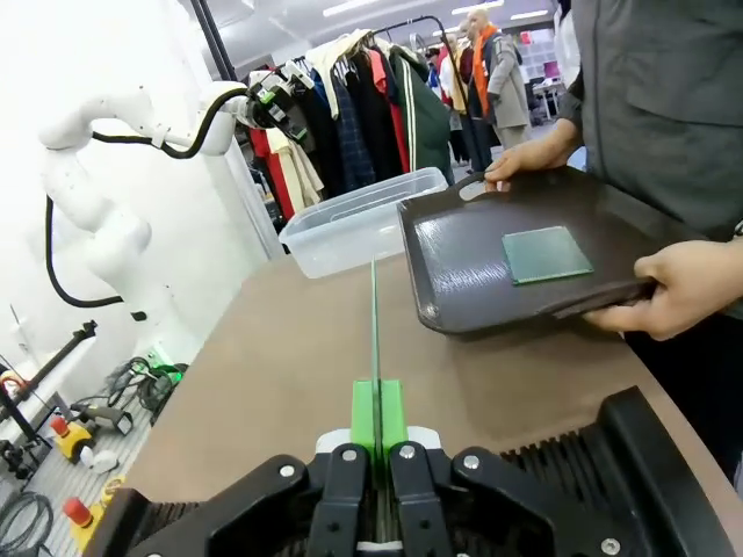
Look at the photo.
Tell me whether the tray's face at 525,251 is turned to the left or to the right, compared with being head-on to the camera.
left
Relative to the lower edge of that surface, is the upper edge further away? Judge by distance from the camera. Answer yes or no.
yes
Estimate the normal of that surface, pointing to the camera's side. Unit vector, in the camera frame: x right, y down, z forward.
x=-0.33, y=-0.84, z=-0.43
